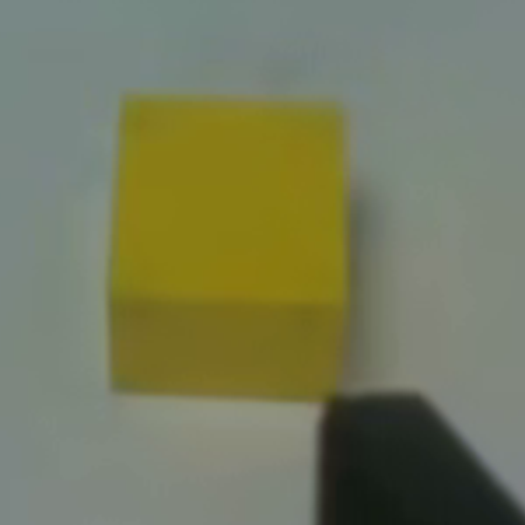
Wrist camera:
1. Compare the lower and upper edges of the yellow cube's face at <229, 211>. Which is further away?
upper
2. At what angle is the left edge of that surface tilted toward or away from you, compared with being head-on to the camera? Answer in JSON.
{"direction": "toward", "degrees": 2}
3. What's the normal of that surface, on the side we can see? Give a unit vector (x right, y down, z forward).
(0.04, -0.48, -0.88)
